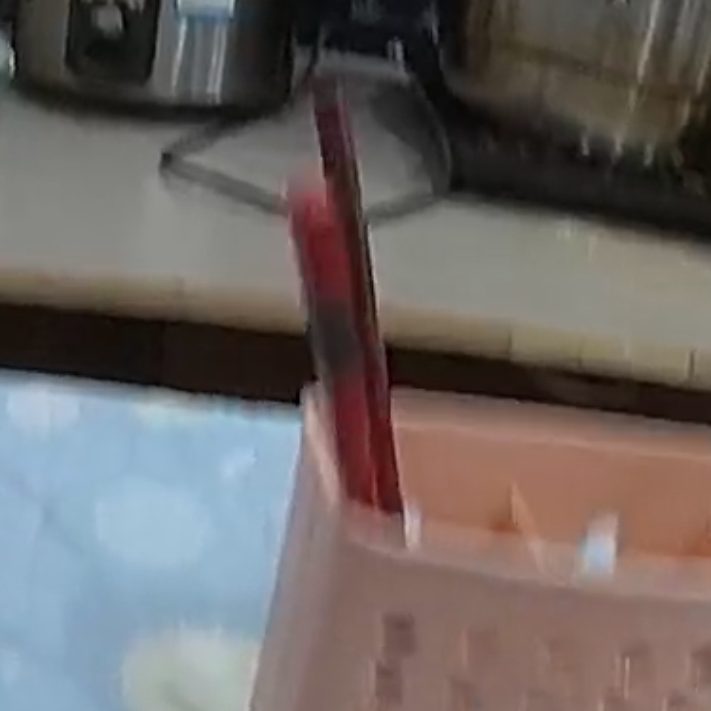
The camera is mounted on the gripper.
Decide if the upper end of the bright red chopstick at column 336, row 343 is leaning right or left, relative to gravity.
left

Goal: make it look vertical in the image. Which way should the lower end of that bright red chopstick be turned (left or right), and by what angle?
turn it 9° left

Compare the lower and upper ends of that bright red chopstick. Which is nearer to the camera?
the upper end

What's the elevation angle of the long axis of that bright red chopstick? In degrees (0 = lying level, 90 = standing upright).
68°

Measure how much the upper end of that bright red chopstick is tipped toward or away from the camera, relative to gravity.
15° toward the camera

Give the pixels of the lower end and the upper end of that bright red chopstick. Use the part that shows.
column 362, row 509 and column 308, row 177

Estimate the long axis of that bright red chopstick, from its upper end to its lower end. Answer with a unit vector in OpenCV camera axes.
[0.11, 0.75, 0.65]

